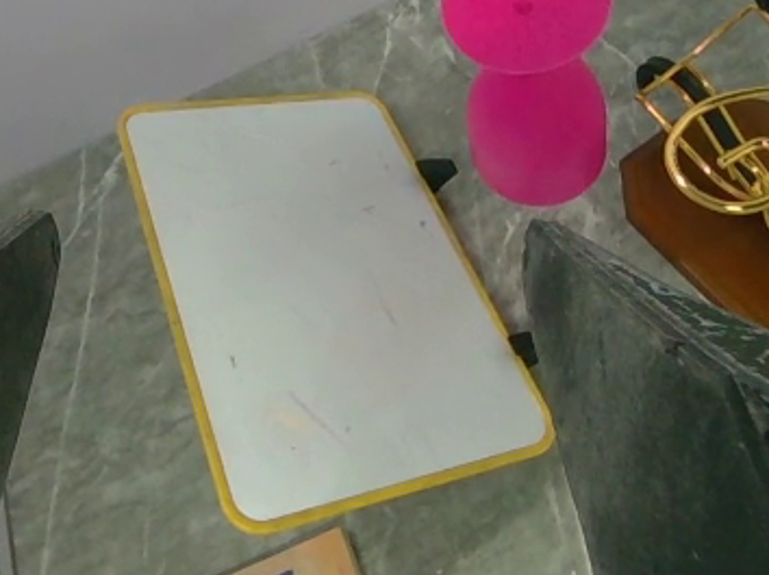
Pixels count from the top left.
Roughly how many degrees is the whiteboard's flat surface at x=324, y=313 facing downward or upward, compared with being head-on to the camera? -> Up by 33°.
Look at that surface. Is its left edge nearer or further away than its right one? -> Nearer.
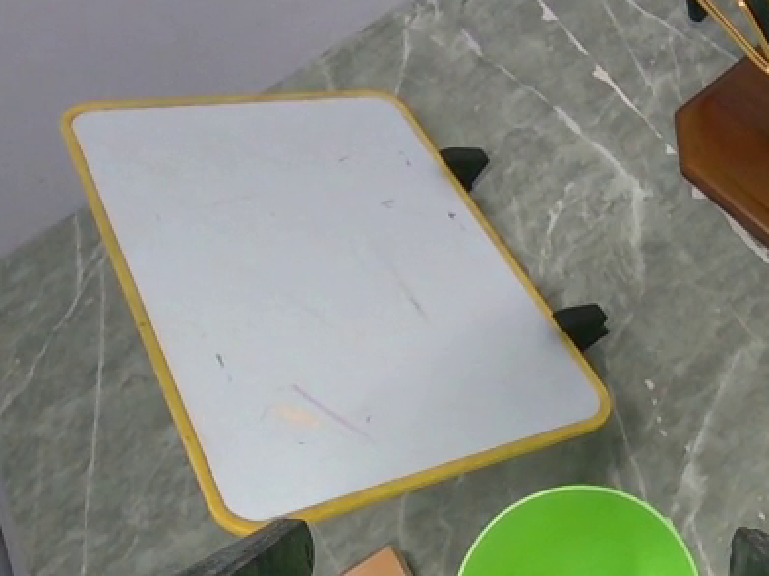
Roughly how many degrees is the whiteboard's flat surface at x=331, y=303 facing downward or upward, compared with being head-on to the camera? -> Up by 45°.
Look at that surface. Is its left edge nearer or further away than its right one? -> Nearer.
